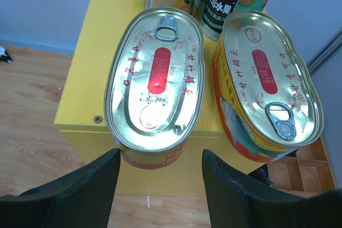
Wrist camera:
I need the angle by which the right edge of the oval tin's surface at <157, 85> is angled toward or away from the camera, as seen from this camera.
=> away from the camera by 2°
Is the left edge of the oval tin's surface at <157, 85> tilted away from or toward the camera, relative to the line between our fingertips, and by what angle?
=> toward the camera by 4°
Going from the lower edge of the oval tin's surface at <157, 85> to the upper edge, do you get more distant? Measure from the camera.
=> yes
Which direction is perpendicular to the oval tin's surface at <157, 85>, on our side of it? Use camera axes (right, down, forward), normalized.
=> (0.08, -0.51, -0.85)
